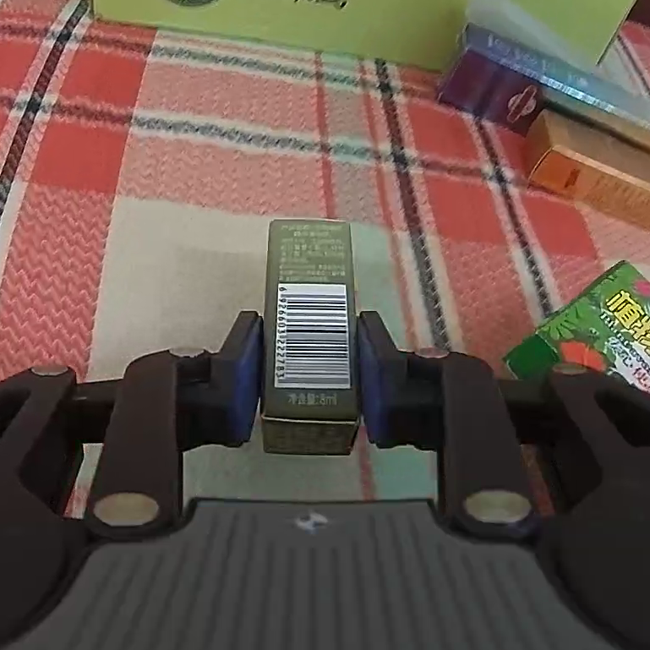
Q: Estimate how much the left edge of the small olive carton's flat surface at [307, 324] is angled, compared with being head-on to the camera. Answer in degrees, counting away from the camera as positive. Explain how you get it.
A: Normal (right, down, forward): x=0.04, y=-0.56, z=-0.83
Result: -1
